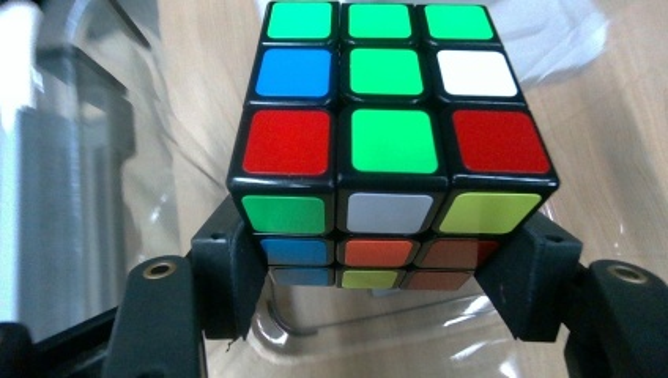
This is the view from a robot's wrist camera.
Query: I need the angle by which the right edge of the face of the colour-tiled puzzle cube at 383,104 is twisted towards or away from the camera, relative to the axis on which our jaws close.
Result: 2 degrees towards
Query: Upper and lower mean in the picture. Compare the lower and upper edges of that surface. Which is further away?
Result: upper
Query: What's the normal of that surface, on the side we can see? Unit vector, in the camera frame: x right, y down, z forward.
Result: x=-0.02, y=-0.49, z=-0.87
